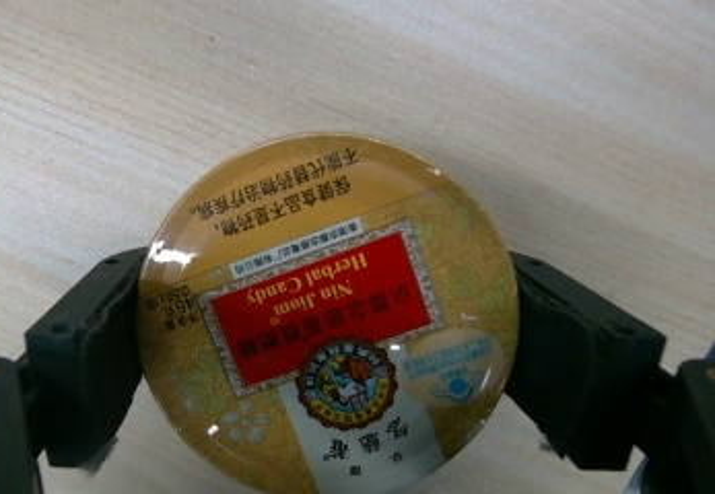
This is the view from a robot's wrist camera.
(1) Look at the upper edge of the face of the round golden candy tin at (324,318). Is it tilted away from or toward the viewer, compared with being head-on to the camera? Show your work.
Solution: Normal (right, down, forward): x=0.15, y=0.09, z=-0.99
Result: toward the viewer
